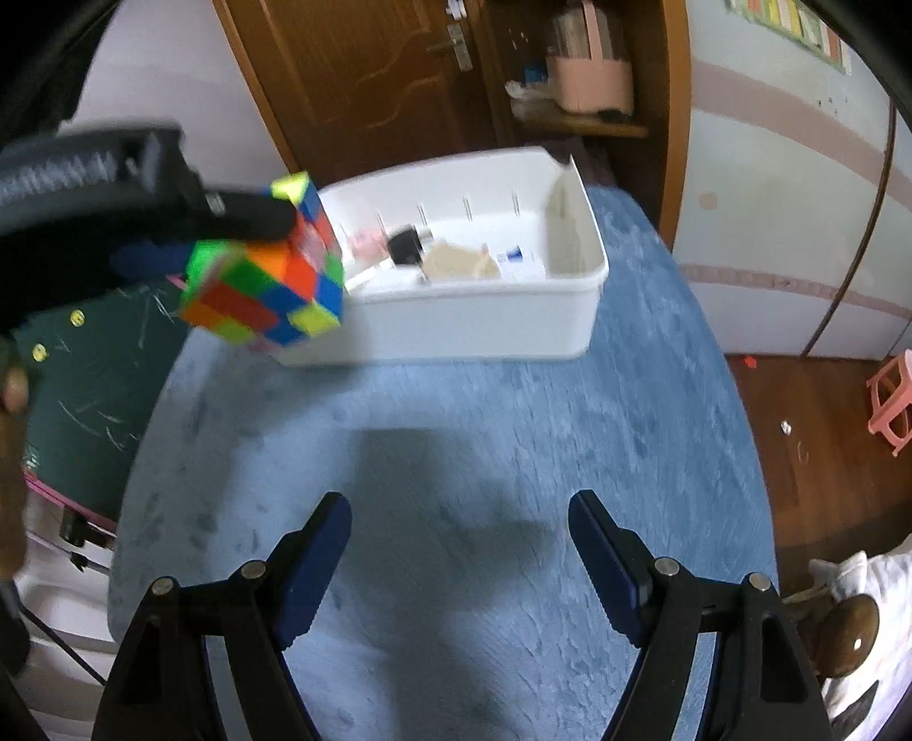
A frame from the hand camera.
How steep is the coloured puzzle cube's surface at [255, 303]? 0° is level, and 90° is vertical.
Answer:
75 degrees
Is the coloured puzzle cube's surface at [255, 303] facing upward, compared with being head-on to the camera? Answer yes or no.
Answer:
no
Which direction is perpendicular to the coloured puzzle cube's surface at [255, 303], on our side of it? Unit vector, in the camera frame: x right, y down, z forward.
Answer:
[0.22, 0.89, -0.40]
